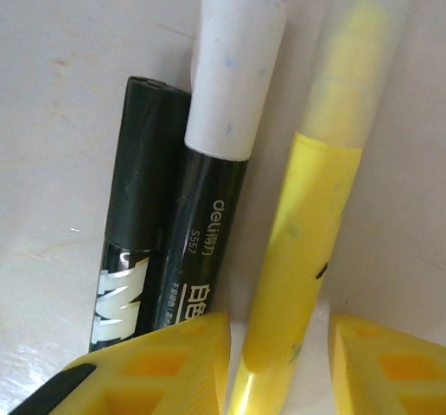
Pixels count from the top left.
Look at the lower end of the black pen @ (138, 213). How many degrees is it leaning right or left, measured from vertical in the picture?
Left by 8 deg.
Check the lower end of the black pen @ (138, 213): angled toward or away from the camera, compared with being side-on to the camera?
Away from the camera.
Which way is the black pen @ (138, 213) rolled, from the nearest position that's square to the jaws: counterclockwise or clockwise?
Clockwise.
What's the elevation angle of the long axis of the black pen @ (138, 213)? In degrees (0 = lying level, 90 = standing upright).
2 deg.
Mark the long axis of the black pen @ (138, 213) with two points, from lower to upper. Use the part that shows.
(119, 351) and (156, 80)
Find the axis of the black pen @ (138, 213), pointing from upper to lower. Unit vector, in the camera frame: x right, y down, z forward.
[-0.20, 0.92, 0.34]
